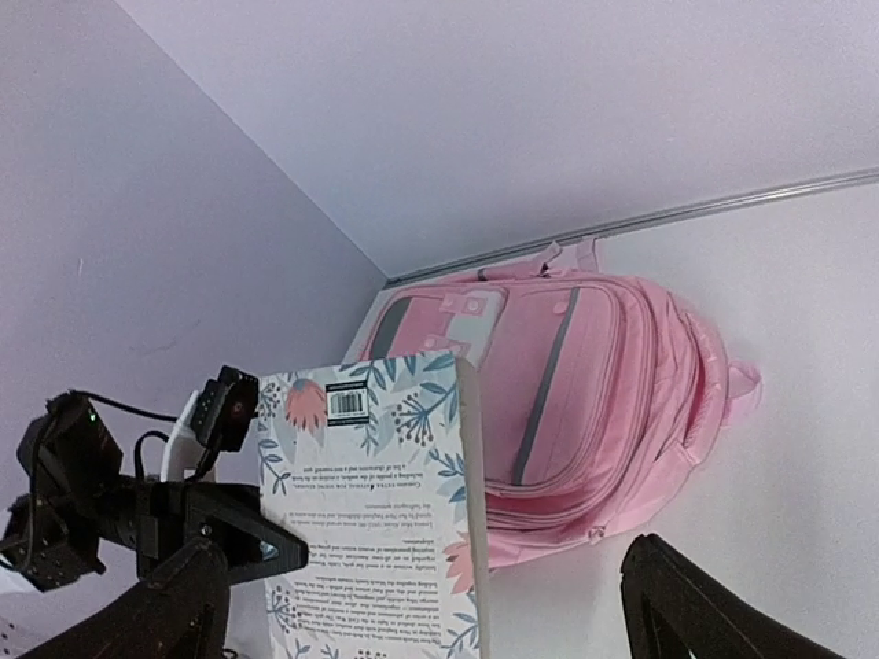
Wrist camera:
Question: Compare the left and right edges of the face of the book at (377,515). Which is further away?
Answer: left

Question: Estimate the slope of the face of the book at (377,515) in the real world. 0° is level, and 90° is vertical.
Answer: 35 degrees

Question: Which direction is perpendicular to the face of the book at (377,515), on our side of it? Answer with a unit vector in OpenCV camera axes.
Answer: [-0.34, -0.22, -0.91]

